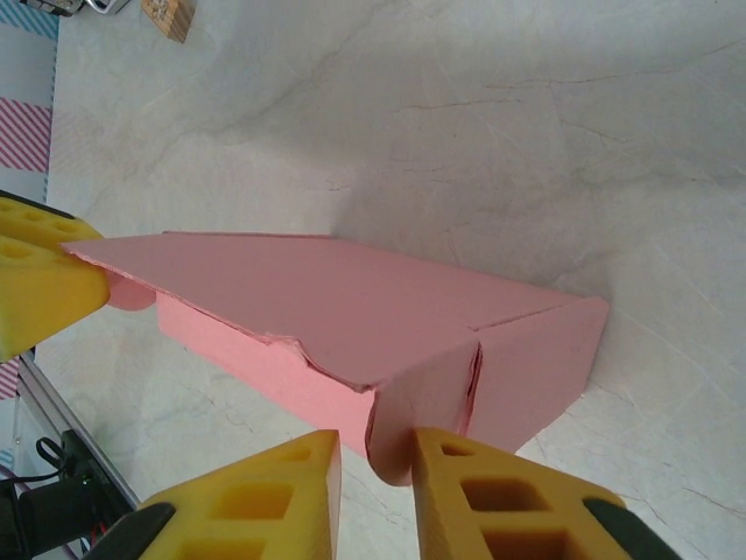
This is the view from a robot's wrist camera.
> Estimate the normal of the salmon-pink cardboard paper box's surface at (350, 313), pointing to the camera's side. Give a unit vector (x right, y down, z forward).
[0.11, -0.97, -0.21]
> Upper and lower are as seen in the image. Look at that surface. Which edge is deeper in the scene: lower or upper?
Upper
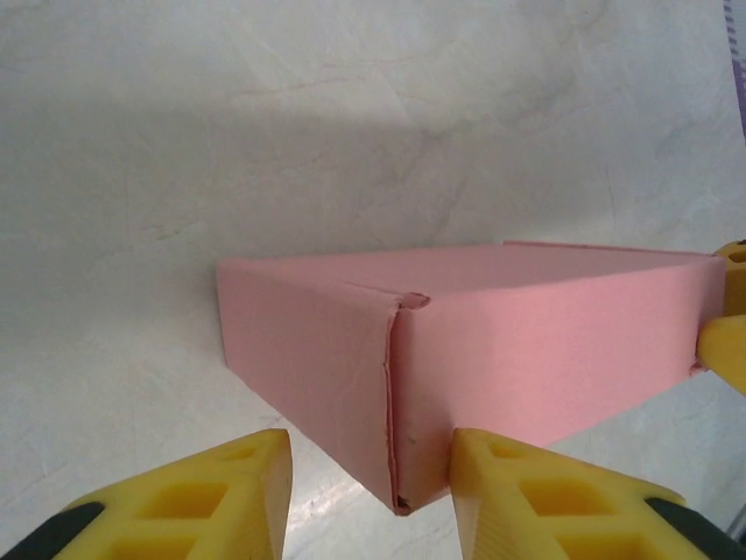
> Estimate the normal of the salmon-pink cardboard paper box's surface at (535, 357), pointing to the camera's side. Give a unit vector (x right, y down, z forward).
[0.57, 0.12, -0.81]
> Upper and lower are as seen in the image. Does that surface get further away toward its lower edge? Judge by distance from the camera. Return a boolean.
True
